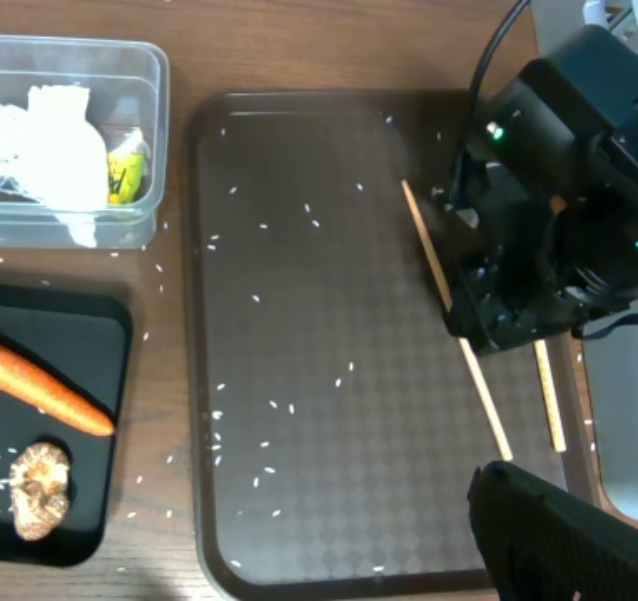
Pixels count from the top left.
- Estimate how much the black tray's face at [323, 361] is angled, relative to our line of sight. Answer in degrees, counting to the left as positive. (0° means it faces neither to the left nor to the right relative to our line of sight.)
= -13
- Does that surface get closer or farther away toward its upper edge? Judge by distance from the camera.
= farther away
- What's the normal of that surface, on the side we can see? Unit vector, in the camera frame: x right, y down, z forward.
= x=0.21, y=-0.26, z=-0.94
